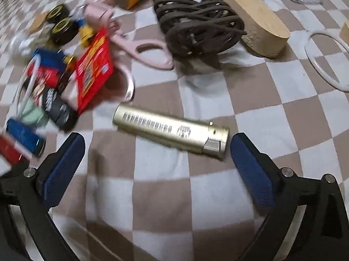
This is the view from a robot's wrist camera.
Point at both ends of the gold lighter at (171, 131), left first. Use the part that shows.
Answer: (114, 113) and (228, 145)
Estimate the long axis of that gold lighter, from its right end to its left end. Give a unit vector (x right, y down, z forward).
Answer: (-0.93, -0.26, 0.26)
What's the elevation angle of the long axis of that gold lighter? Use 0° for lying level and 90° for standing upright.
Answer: 3°
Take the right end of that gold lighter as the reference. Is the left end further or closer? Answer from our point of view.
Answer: further
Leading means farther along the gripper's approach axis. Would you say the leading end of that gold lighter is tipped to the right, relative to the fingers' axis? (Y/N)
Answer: N
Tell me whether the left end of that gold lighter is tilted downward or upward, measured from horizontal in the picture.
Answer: up
